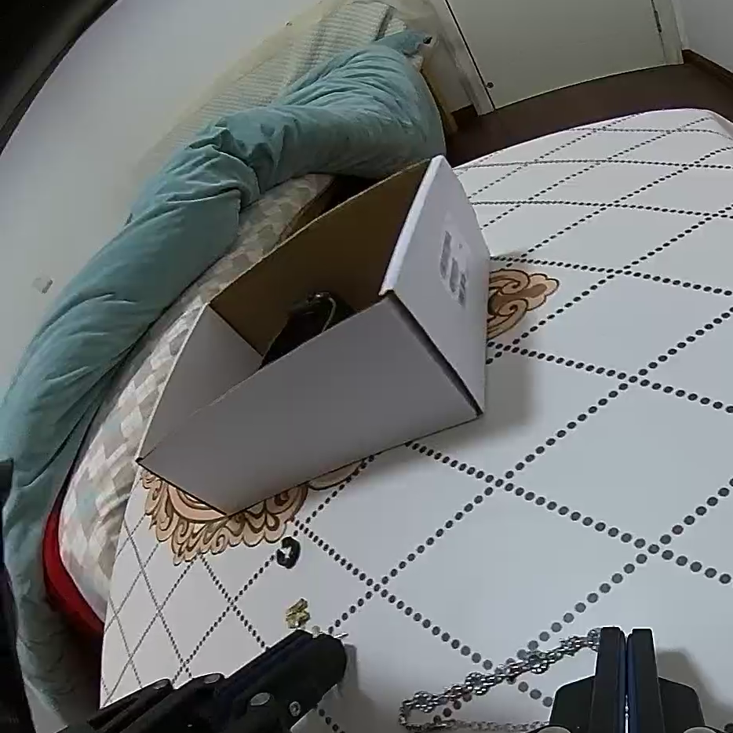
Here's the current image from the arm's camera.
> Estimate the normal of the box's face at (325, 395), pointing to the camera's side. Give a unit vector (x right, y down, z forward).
[-0.13, 0.73, -0.67]
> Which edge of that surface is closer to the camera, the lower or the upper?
The upper edge
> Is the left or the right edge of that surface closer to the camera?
The right edge
